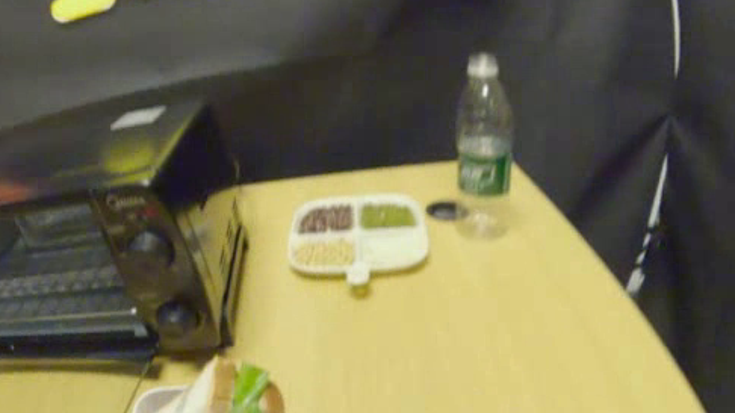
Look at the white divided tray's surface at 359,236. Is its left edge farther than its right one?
Yep.
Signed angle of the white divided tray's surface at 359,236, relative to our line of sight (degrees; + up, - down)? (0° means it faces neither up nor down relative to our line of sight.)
54
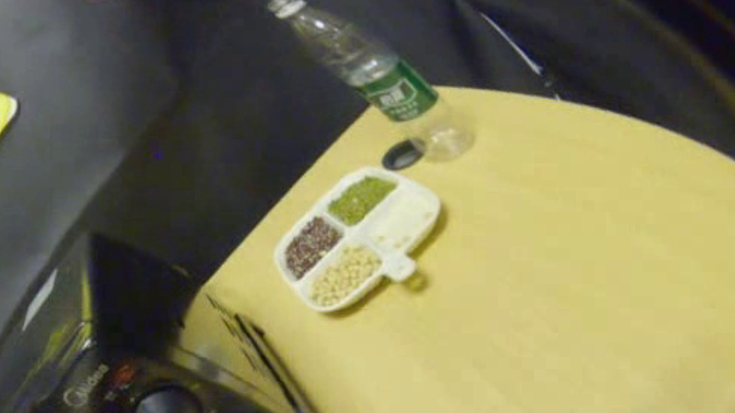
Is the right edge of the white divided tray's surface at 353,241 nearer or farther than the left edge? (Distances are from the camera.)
Nearer.
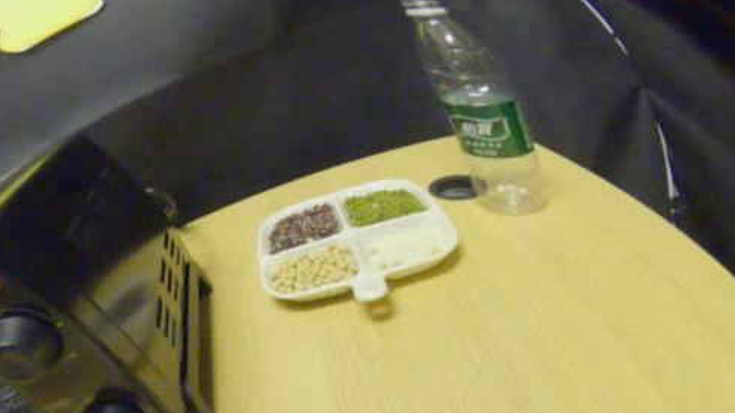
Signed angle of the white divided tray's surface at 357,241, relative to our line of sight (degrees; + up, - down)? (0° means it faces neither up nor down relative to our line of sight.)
55
